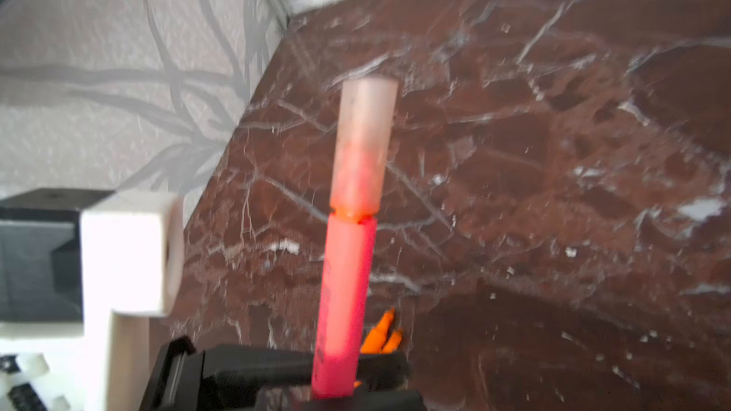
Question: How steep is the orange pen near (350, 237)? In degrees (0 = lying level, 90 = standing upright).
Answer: 34 degrees

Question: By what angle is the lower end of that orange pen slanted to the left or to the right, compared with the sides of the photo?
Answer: to the left by 8 degrees

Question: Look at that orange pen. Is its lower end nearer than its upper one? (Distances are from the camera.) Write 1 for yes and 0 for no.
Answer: 0

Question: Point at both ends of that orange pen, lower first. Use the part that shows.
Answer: (327, 400) and (373, 76)

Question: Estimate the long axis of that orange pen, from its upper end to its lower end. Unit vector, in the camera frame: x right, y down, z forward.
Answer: (-0.14, 0.98, 0.15)

